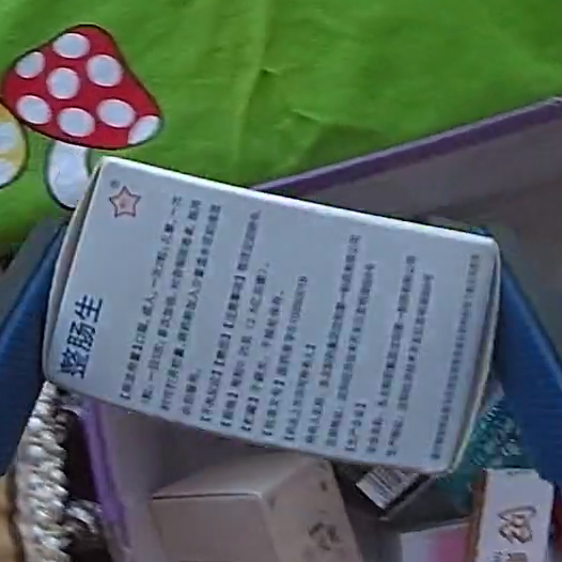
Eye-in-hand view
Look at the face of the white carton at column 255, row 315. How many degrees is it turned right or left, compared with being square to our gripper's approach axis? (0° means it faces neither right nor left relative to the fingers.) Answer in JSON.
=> {"direction": "right", "degrees": 1}
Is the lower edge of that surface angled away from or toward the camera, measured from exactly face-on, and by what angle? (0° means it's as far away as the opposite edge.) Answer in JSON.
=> {"direction": "toward", "degrees": 3}
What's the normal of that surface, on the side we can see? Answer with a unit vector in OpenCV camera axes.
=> x=0.02, y=-0.10, z=-0.99
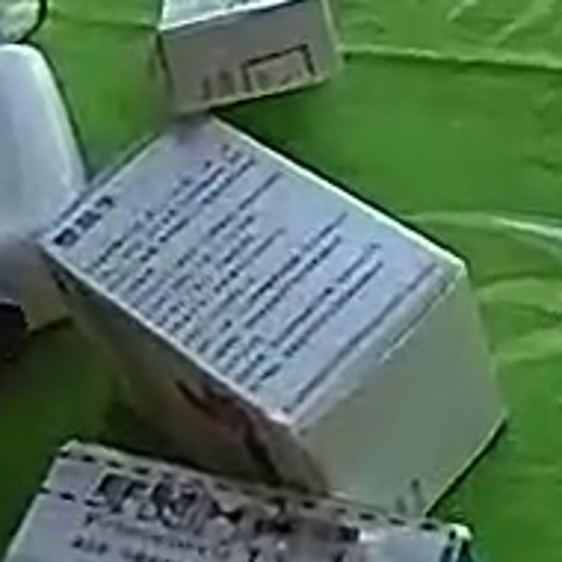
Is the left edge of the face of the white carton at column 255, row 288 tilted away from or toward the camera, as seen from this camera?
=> Away.
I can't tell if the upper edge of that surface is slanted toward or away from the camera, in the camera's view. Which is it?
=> Away.
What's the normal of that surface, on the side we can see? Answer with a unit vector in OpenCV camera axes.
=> x=-0.26, y=-0.64, z=-0.73
